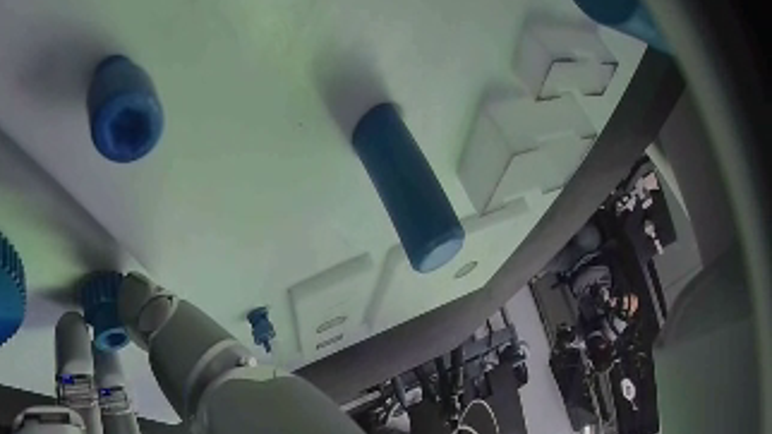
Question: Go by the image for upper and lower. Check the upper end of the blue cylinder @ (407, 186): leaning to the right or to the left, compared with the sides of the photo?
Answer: left

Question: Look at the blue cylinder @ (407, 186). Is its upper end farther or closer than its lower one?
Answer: farther

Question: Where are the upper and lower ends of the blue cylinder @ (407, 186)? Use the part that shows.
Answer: (367, 112) and (442, 265)

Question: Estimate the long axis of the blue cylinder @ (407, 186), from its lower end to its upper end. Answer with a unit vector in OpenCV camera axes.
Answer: (-0.43, -0.81, 0.41)

